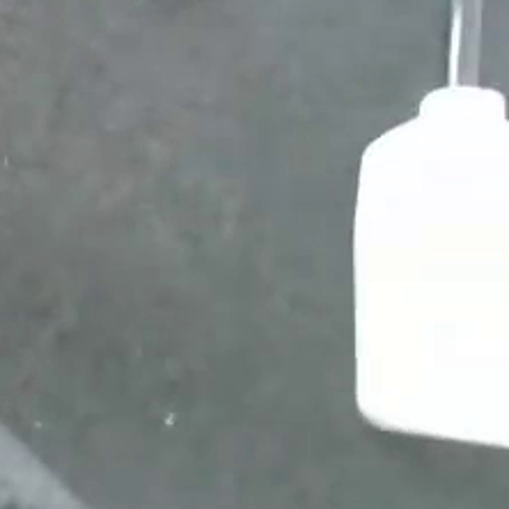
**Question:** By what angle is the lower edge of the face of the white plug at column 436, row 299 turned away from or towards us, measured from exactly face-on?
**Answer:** 3 deg towards us

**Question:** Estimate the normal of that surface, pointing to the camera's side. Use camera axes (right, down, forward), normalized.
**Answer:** [-0.20, -0.09, -0.98]

